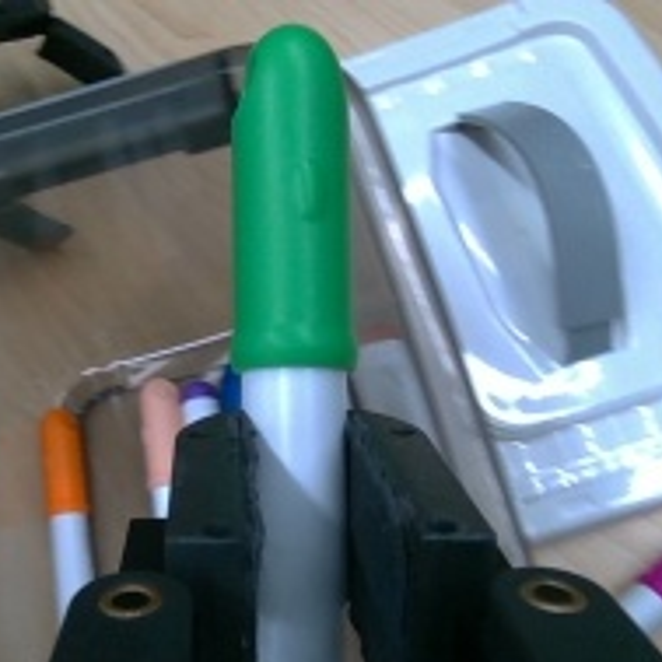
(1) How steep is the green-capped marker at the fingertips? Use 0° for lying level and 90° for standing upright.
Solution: 13 degrees
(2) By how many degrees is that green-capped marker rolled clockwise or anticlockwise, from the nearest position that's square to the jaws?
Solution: clockwise by 2 degrees
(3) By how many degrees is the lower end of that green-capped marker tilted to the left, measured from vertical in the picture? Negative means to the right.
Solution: 1
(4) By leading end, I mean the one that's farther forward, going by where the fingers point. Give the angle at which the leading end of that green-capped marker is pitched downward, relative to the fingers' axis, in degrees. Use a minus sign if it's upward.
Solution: -65
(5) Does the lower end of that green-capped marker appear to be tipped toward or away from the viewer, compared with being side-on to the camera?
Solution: toward the viewer
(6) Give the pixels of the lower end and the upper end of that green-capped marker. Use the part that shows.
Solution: (288,369) and (296,25)
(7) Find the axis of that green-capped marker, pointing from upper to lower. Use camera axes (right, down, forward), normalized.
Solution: (-0.01, 0.97, -0.24)
